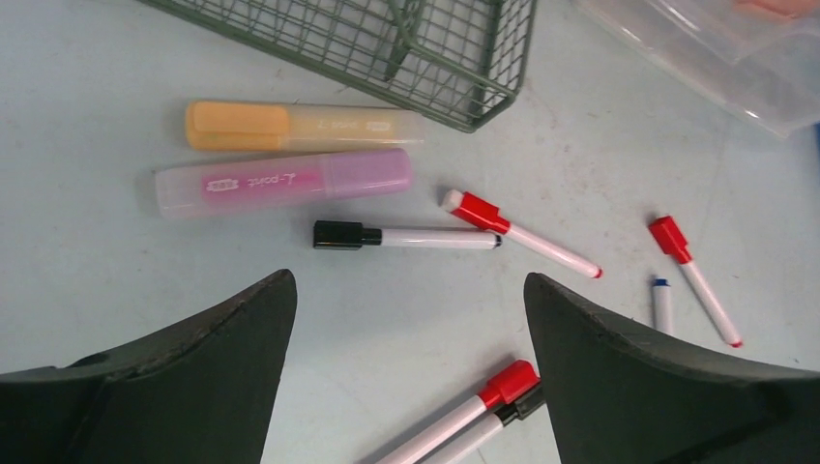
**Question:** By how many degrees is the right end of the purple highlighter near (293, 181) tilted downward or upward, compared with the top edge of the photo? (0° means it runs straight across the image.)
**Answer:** up by 7°

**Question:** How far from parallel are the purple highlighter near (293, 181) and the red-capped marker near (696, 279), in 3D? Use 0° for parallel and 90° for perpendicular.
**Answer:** 66°

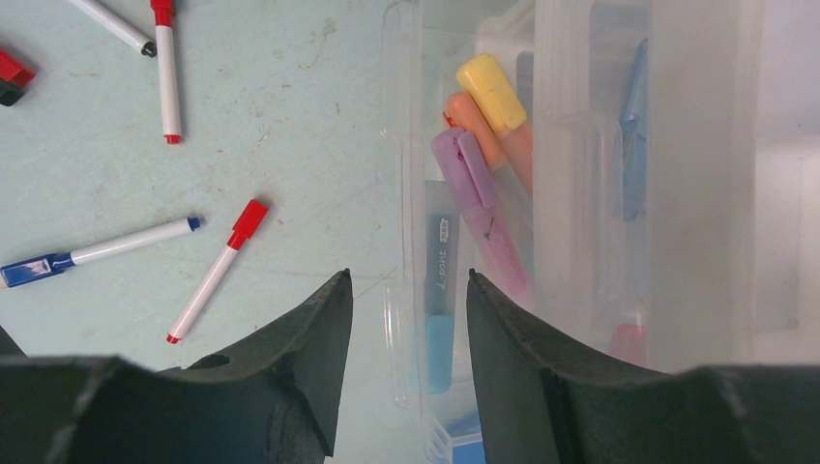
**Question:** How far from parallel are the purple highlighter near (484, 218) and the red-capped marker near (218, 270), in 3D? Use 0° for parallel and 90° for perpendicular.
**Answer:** 61°

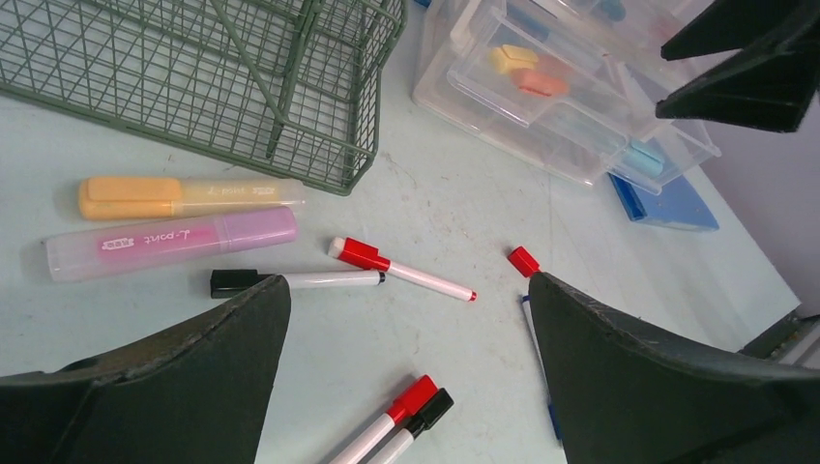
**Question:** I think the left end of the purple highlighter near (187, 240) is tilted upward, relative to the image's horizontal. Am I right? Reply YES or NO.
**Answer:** NO

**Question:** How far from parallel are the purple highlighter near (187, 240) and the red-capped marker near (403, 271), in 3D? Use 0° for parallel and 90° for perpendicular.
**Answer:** 33°

